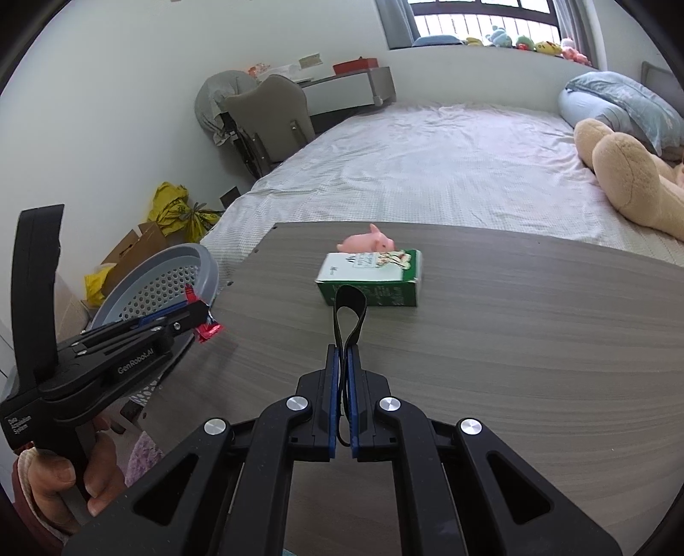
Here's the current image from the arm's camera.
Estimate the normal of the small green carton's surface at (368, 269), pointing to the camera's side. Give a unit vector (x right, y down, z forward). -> (-0.25, -0.72, -0.65)
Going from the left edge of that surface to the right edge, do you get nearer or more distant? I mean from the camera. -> Nearer.
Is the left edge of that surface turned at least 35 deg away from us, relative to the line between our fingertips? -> No.
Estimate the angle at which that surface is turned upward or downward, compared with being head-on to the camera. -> Upward by 49 deg.
